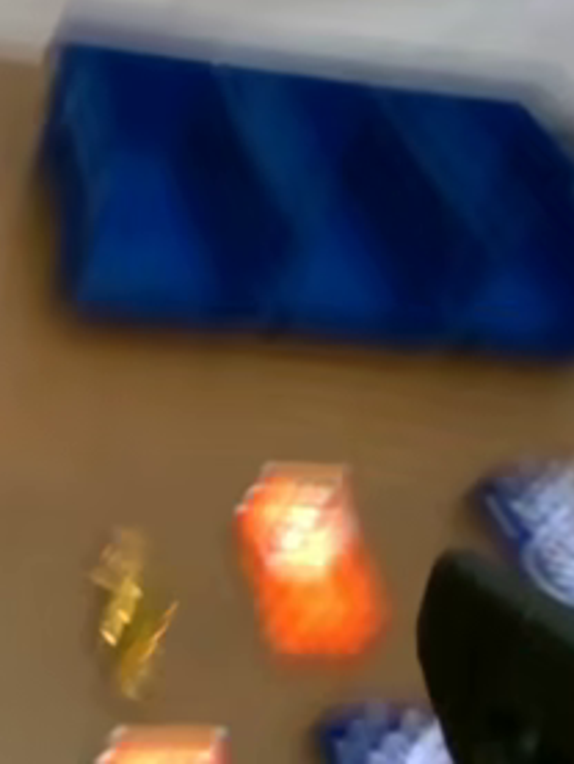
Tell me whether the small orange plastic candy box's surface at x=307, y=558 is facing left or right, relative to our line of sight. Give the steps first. Normal (right, down, forward): [0.38, -0.65, -0.66]
Result: Right.
